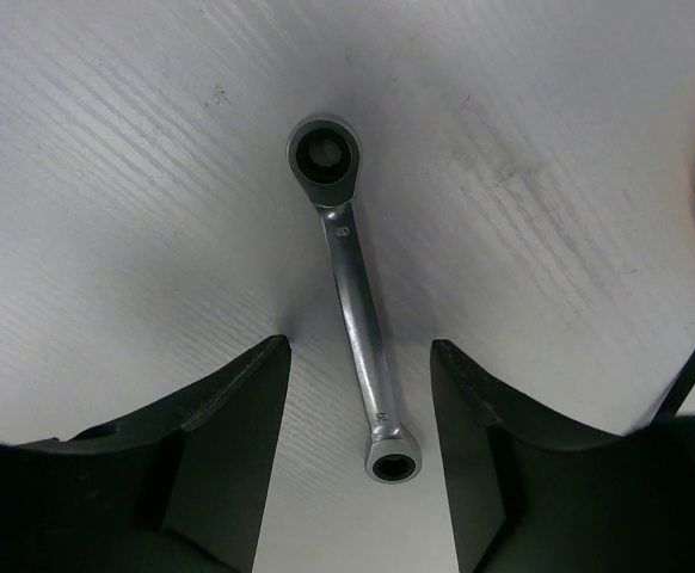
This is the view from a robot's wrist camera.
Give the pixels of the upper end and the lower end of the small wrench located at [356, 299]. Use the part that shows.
[314, 116] and [397, 483]
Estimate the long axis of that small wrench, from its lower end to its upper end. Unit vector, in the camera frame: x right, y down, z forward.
(-0.20, -0.85, -0.49)
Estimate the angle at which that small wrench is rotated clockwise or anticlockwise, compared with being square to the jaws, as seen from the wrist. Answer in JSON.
{"direction": "anticlockwise", "degrees": 10}
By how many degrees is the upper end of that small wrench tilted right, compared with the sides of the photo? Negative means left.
-13
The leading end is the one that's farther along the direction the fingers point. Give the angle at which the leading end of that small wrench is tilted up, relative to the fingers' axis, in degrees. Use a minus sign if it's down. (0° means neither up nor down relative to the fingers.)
71
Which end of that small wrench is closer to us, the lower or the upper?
the upper end
